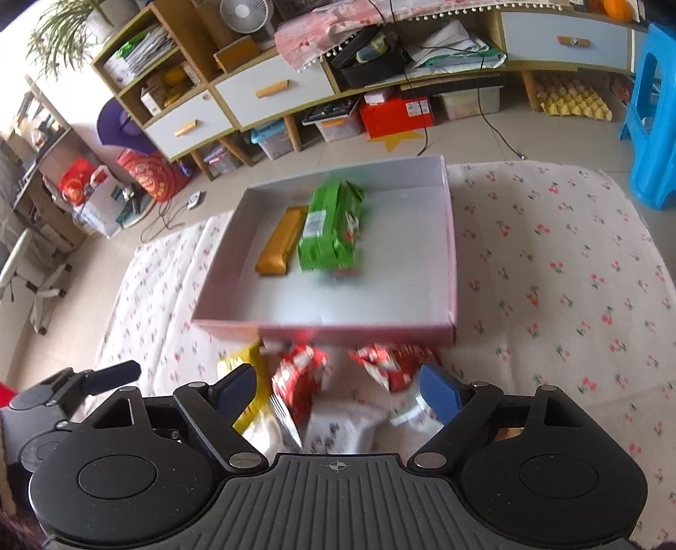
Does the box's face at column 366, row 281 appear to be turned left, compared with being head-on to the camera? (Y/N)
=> Y
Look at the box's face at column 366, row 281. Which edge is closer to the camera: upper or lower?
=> The lower edge.
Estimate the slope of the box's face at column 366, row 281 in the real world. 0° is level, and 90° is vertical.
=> 1°.
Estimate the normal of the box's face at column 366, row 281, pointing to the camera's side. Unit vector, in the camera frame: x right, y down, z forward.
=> x=-0.33, y=-0.52, z=-0.79
